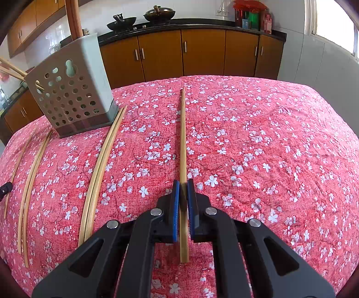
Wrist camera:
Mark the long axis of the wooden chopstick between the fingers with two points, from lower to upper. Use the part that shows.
(184, 262) and (182, 86)

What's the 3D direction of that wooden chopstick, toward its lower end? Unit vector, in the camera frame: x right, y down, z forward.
(-0.01, 0.77, -0.64)

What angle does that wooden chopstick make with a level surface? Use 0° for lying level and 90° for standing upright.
1 degree

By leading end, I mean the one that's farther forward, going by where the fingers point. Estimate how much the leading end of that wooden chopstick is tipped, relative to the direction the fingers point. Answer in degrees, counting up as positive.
36

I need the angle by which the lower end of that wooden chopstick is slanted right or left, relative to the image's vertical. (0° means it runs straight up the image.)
0 degrees

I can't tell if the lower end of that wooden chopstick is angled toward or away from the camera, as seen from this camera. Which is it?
toward the camera

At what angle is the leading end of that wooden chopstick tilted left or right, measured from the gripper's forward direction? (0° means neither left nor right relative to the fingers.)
0 degrees

